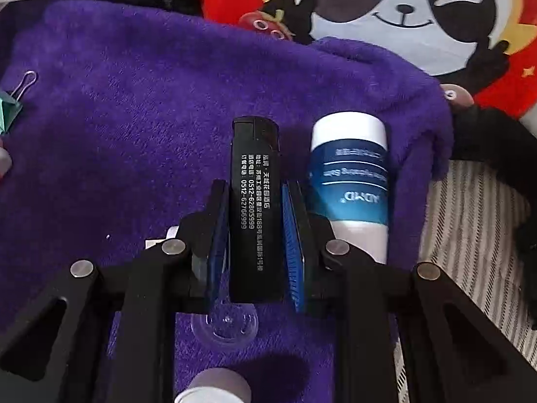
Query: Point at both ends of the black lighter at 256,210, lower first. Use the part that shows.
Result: 257,302 and 254,116
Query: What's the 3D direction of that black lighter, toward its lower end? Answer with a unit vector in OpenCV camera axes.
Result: x=0.03, y=0.98, z=-0.20
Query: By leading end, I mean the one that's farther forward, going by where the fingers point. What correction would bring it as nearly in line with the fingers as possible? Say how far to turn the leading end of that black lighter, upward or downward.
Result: turn it down by 46°
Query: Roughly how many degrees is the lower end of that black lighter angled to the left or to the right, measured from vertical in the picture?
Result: right by 1°
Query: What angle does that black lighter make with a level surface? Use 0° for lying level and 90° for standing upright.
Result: 1°
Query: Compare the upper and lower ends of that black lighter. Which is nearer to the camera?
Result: lower
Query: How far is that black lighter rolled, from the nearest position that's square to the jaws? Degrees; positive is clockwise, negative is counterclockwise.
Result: -1
